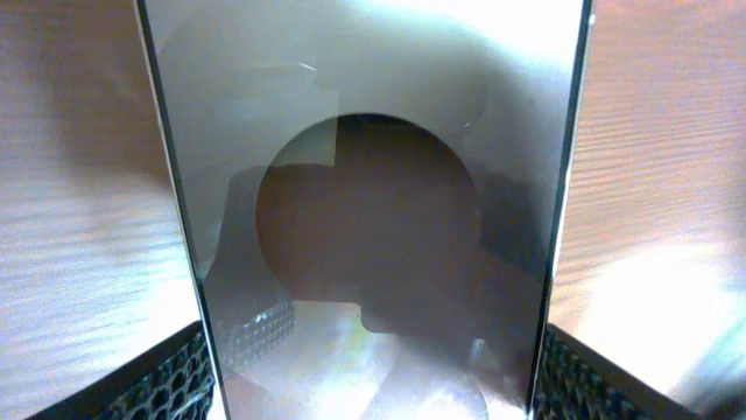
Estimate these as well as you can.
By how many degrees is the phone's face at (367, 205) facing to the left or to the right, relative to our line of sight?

2 degrees left

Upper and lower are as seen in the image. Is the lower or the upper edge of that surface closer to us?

upper

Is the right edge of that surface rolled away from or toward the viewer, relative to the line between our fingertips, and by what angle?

1 degree toward

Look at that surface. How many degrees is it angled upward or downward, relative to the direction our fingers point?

7 degrees up

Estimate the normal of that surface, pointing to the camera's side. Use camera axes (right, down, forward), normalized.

(-0.02, 0.33, -0.94)

